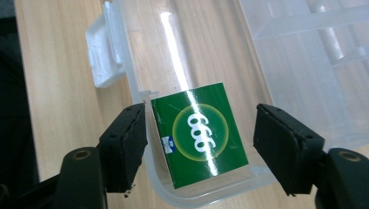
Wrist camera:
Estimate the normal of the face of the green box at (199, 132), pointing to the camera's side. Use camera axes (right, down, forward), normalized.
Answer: [0.11, -0.20, -0.97]
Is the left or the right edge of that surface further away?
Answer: the right edge
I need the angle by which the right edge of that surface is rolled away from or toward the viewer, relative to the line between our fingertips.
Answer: 6 degrees away from the viewer
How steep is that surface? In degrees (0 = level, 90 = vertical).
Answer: 2 degrees
